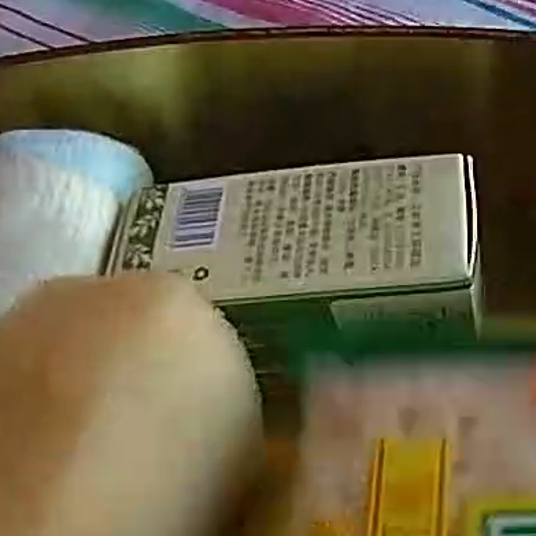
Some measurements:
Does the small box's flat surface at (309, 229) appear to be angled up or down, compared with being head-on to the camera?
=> Up
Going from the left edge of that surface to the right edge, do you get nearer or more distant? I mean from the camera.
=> Nearer
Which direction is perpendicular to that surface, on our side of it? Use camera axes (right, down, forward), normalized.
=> [-0.26, -0.57, -0.78]
